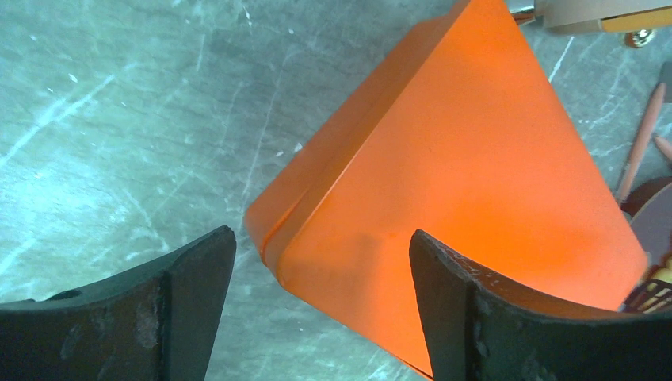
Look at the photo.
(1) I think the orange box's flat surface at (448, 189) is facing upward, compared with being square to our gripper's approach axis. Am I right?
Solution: Yes
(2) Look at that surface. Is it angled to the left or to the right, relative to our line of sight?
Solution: To the right
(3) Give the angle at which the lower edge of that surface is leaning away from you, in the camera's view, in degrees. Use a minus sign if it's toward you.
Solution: 15
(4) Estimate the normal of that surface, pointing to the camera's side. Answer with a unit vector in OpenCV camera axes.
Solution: (0.41, 0.19, -0.89)
